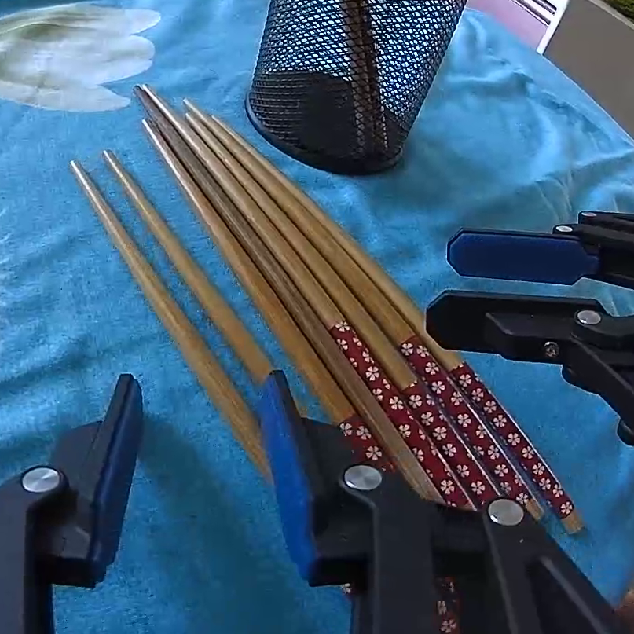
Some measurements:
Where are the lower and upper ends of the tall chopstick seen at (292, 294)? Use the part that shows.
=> (433, 507) and (140, 86)
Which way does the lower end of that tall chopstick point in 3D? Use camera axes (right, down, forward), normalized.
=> (0.54, 0.77, -0.34)
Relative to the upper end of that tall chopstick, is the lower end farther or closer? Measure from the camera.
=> Closer.
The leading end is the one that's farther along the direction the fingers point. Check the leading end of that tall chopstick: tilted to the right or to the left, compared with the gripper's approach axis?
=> Left.
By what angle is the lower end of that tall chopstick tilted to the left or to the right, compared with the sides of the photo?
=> 35 degrees right.
